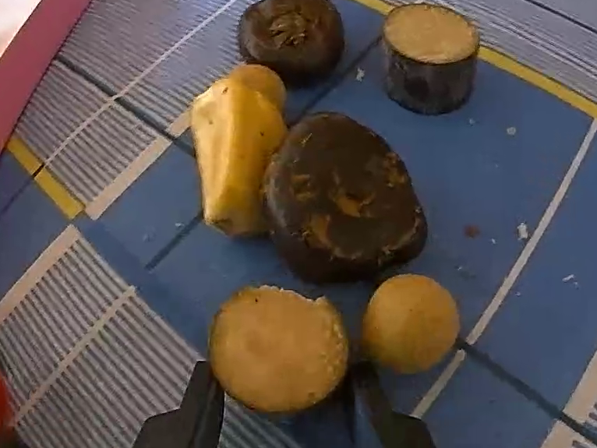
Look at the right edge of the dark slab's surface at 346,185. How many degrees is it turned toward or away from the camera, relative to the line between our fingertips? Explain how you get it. Normal (right, down, forward): (0.24, -0.29, -0.92)
Line between the fingertips: (1.00, 0.00, 0.03)
Result: 12° away from the camera
